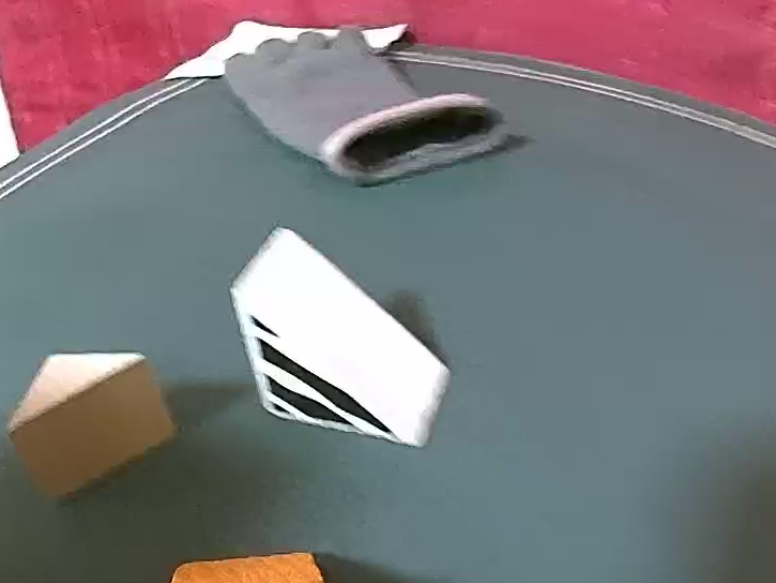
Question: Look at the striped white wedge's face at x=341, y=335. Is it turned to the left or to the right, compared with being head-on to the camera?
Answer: To the right

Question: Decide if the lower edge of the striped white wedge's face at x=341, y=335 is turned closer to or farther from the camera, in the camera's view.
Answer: Closer to the camera

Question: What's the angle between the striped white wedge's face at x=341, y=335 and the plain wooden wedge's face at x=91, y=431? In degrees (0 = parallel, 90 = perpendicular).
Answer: 54 degrees

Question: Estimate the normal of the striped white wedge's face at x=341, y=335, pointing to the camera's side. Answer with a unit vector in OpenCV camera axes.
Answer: x=0.62, y=-0.45, z=-0.64

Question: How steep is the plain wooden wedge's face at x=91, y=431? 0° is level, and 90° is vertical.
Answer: 89 degrees

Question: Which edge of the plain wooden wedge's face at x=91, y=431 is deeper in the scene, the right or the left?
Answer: The right edge

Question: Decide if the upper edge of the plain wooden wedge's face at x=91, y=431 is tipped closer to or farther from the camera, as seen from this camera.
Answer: Closer to the camera

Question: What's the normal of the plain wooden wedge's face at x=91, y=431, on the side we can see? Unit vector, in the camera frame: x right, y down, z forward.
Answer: x=0.62, y=0.45, z=-0.64

